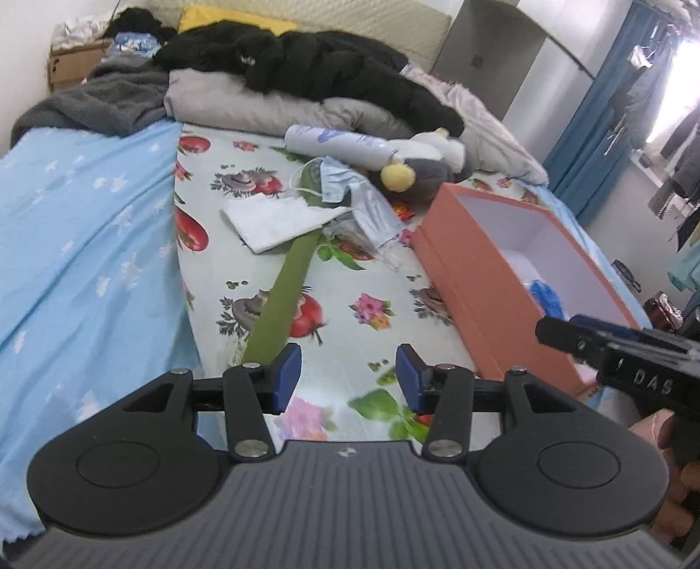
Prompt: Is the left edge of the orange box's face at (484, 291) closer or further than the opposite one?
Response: further

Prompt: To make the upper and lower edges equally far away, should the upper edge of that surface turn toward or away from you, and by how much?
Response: 0°

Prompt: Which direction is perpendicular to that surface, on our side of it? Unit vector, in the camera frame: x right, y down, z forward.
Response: x=-0.90, y=-0.02, z=-0.43

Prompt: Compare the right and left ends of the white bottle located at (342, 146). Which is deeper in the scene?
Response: the left end

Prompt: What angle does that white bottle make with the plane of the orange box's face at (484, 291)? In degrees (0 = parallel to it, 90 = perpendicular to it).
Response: 42°

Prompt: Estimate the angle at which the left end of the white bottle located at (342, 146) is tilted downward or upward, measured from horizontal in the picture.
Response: upward by 11°

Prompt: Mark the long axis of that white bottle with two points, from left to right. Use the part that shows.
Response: (284, 136) and (399, 159)

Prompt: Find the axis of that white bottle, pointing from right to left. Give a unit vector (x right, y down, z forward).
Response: x=-0.88, y=-0.34, z=0.32

